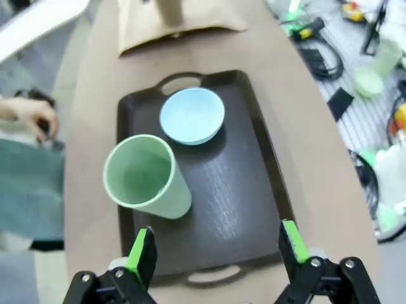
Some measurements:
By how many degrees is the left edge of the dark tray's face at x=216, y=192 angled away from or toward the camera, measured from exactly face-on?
4° away
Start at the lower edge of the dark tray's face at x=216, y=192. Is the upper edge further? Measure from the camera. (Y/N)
Y
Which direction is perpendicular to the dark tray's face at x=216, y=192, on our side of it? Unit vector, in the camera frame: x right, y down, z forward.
(-0.12, -0.42, -0.90)
